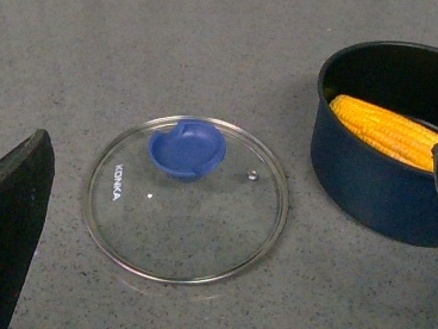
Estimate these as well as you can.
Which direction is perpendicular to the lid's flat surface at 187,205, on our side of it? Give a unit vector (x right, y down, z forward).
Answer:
(0.06, -0.69, -0.72)
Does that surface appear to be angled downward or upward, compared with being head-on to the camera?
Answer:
Upward
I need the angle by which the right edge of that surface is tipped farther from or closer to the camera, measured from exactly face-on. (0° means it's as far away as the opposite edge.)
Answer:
Farther from the camera by 1 degree
